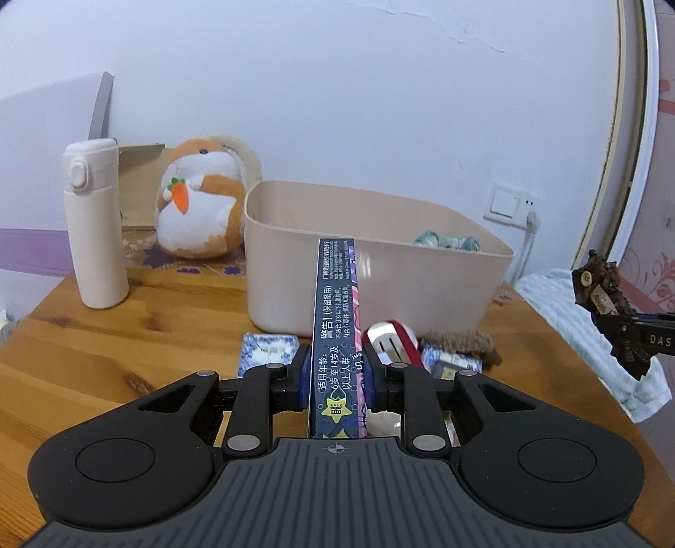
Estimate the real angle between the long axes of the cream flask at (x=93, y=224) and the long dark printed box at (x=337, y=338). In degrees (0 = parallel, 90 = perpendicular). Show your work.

Ends: lower (x=103, y=309); upper (x=96, y=138)
Axis, upper to lower (right, down, forward): x=-0.26, y=0.86, z=0.43
Other ends: upper (x=338, y=237); lower (x=336, y=439)
Other axis, lower to upper: x=0.01, y=-0.56, z=0.83
Result: 83 degrees

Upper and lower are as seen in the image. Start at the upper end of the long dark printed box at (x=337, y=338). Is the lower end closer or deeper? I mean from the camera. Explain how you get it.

Ends: lower (x=336, y=439); upper (x=338, y=237)
Axis, upper to lower (right, down, forward): x=-0.01, y=0.56, z=-0.83
Result: closer

